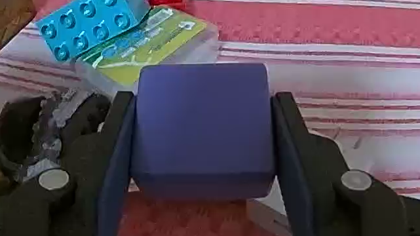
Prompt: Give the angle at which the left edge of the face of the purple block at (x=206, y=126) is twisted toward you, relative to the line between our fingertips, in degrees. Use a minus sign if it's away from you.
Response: -3

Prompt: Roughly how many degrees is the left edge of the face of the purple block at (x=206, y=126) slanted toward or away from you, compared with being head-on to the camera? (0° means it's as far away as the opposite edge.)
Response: 2° away

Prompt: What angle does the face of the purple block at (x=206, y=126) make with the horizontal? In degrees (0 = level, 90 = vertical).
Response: 17°

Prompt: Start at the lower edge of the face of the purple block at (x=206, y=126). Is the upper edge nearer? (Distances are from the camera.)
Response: no

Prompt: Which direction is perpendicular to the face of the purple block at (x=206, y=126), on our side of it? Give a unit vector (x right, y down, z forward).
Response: (-0.02, -0.43, -0.90)

